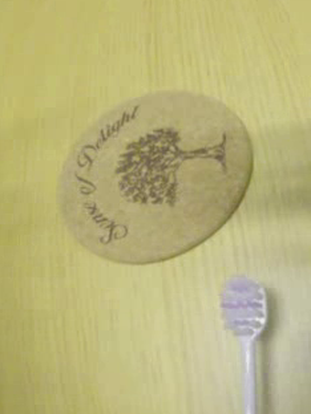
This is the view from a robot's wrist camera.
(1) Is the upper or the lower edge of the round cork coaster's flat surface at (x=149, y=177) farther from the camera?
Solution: upper
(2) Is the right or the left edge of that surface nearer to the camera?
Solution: right
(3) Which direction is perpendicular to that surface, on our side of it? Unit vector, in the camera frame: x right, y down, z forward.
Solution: [-0.38, -0.40, -0.83]
